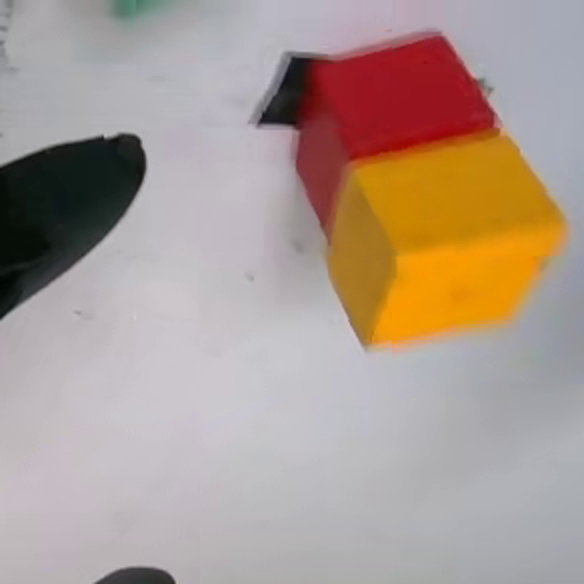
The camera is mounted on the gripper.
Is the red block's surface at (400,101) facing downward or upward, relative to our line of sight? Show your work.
Normal (right, down, forward): x=0.09, y=-0.64, z=-0.77
Result: up
